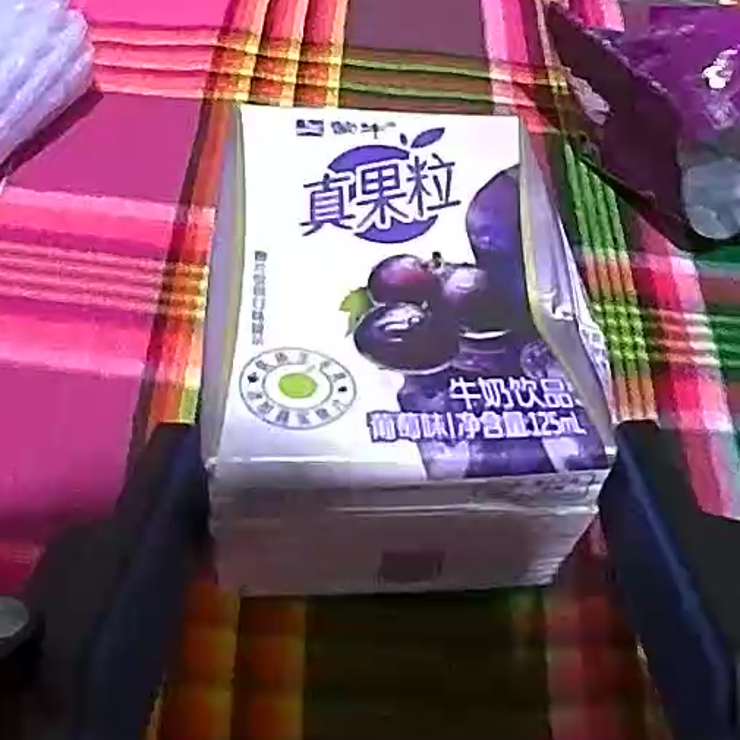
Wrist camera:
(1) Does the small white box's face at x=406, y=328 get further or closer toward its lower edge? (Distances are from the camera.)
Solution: Closer
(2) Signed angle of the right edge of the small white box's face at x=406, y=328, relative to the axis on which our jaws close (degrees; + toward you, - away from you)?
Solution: -8
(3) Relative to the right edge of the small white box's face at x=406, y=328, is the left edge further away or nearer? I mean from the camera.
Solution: Nearer
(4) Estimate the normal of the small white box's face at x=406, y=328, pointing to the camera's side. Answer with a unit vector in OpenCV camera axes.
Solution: x=0.12, y=-0.57, z=-0.81
